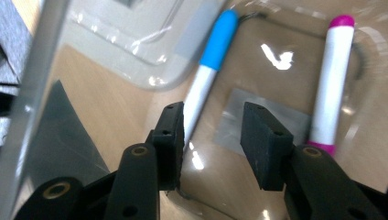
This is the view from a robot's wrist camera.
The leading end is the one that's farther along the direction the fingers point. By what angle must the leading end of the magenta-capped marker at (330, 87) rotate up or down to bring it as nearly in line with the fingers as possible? Turn it 73° down
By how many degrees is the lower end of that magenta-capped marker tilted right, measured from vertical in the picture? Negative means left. -9
